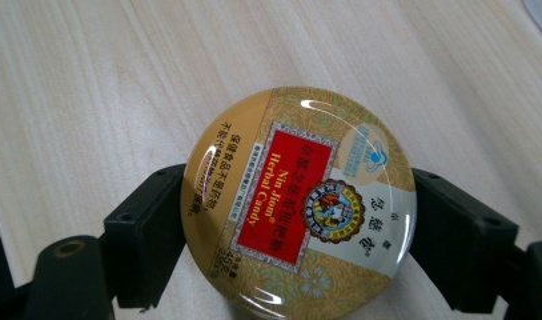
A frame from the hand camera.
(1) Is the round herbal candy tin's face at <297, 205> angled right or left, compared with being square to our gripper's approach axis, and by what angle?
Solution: 5 degrees left
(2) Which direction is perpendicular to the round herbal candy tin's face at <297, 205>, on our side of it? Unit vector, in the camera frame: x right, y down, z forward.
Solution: x=-0.04, y=-0.16, z=-0.99
